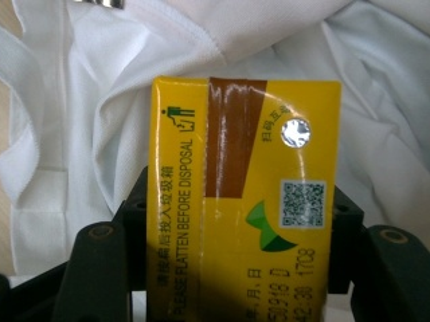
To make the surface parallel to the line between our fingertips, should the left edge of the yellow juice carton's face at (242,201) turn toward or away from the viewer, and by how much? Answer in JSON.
{"turn": "toward", "degrees": 3}
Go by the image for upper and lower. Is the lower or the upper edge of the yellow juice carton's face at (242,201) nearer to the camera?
The upper edge.
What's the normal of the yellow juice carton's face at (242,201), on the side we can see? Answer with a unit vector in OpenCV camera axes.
[0.01, 0.08, -1.00]
